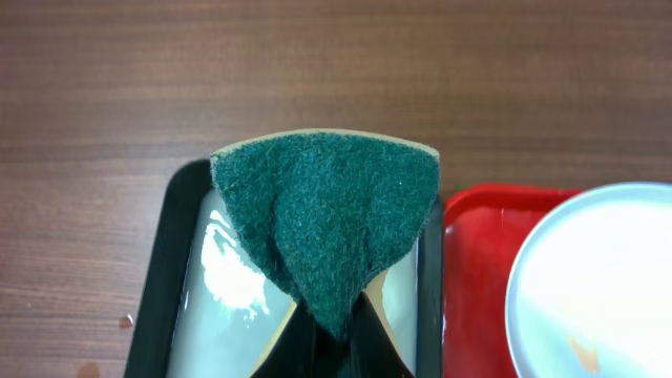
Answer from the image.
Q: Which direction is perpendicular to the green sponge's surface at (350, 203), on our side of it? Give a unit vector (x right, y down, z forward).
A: x=0.09, y=0.02, z=-1.00
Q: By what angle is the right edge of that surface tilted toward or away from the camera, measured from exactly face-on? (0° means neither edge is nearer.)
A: away by 8 degrees
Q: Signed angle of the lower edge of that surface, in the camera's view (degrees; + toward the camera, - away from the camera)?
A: -4
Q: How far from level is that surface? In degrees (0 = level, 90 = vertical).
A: 21 degrees
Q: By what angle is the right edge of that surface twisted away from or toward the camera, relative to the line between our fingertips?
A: away by 5 degrees
